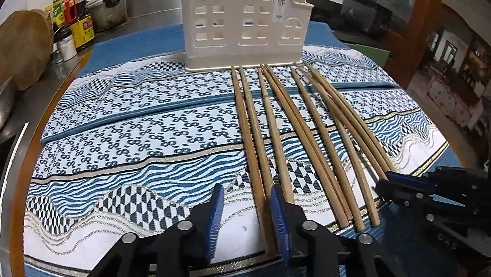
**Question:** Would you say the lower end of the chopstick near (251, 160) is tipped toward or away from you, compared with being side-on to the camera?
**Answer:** toward

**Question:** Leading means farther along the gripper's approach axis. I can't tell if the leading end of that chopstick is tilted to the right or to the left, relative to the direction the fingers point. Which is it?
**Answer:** left

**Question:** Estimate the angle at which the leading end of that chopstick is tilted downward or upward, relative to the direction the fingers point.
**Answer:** up by 36°

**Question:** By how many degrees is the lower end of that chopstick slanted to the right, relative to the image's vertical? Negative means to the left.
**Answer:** 12

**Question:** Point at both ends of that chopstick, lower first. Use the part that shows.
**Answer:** (271, 254) and (231, 66)

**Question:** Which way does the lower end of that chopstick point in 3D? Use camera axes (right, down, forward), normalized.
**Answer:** (0.16, 0.76, -0.63)

